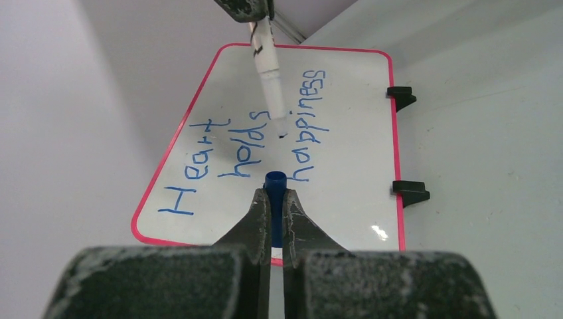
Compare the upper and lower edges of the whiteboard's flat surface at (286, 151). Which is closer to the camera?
lower
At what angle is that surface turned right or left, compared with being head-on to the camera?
left by 4 deg
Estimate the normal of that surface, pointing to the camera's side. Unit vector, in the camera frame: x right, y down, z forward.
(-0.07, -0.58, -0.81)
